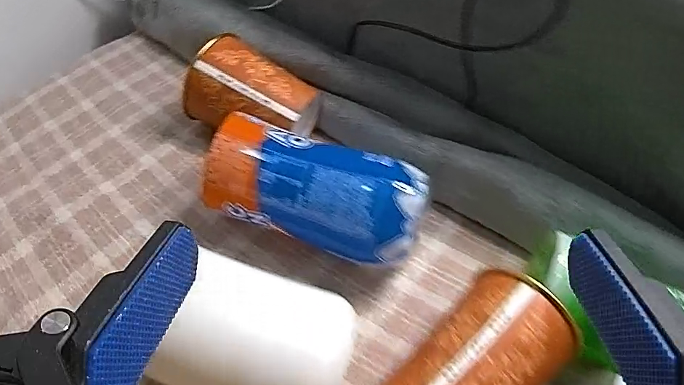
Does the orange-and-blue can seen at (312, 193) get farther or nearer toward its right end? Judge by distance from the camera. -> nearer
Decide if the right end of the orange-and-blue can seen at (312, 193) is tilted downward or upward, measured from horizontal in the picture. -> down
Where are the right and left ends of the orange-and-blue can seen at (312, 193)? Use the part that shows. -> (419, 231) and (207, 151)
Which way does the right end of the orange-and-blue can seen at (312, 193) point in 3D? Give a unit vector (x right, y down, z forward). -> [0.94, 0.33, -0.12]
